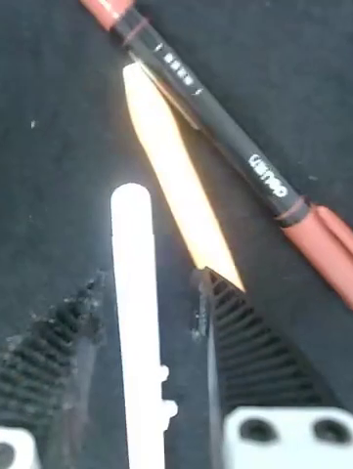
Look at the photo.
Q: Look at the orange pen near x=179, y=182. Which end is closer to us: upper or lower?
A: upper
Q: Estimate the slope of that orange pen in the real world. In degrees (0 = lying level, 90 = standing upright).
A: 1°
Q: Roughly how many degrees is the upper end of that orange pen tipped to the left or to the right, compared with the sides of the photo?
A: 24° left
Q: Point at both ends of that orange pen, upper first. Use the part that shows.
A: x=128, y=65 and x=229, y=294
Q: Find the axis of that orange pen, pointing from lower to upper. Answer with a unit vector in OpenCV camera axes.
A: (-0.40, -0.87, -0.29)
